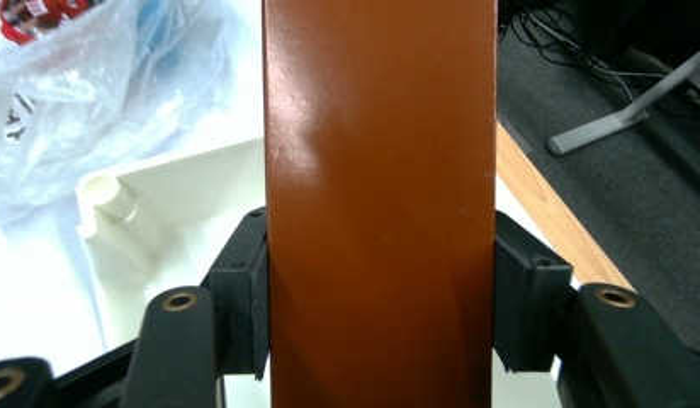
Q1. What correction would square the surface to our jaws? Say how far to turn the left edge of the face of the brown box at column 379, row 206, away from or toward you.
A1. 0°

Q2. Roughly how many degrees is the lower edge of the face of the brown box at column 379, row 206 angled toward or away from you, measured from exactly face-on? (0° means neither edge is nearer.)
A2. away by 4°

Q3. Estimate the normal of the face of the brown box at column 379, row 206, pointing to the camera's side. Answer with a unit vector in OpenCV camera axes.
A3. (0.03, 0.06, -1.00)

